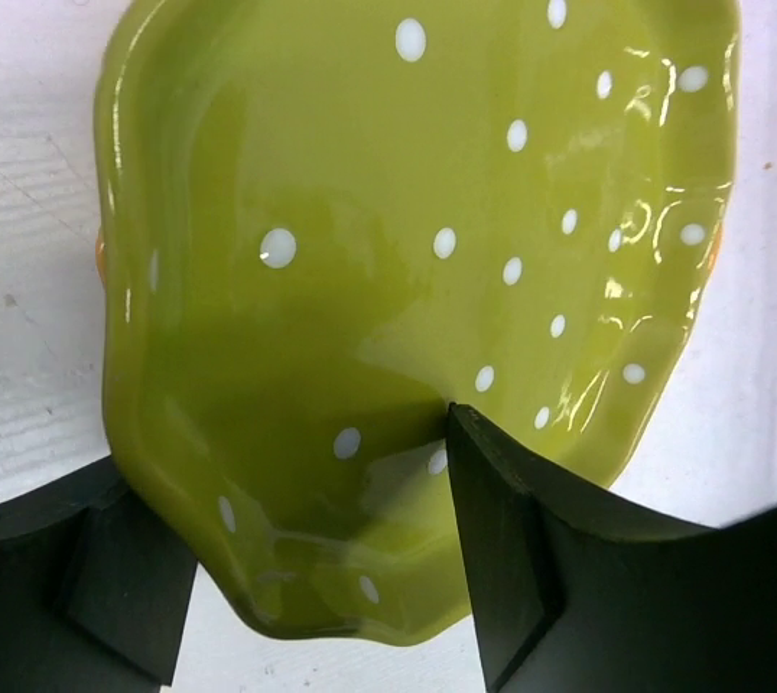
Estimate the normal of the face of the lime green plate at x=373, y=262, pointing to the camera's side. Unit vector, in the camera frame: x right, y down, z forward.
(0.60, 0.15, -0.79)
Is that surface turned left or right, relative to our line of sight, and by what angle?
35 deg right
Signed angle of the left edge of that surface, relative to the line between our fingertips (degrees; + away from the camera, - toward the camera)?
-33
